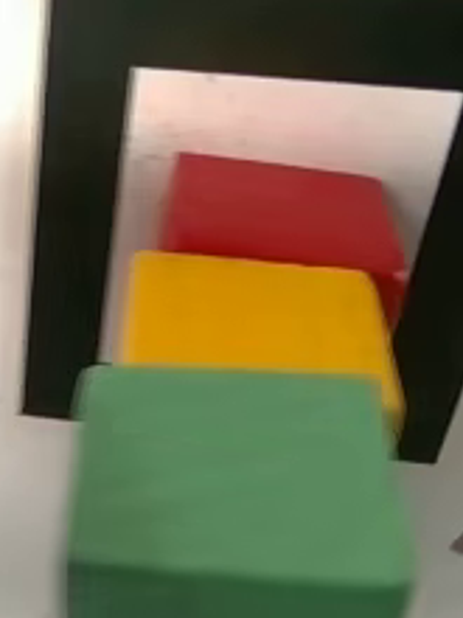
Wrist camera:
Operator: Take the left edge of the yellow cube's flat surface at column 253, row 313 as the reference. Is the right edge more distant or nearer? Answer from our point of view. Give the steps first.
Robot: Normal (right, down, forward): [0.11, -0.84, -0.54]
Result: more distant
